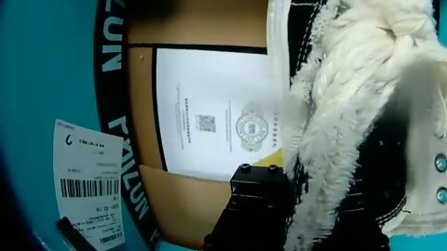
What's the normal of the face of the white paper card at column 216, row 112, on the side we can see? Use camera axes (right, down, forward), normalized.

[-0.24, 0.37, -0.90]

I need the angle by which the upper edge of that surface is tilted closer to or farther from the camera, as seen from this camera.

19 deg closer to the camera.

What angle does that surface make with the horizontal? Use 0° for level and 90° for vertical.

1 deg.

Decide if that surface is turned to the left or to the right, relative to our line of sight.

To the left.

